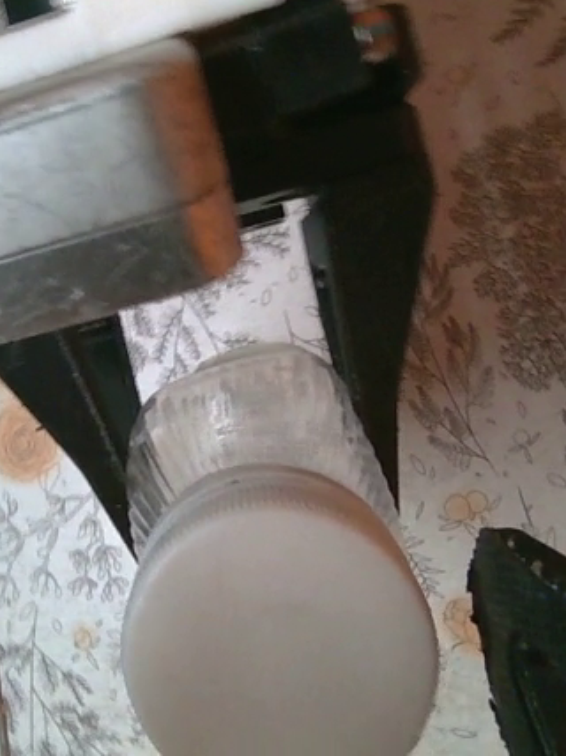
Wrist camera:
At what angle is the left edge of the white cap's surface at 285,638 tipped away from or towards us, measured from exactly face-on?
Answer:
Towards by 1 degree
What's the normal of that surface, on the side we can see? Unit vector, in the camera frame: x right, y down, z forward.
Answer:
[0.03, 0.03, -1.00]
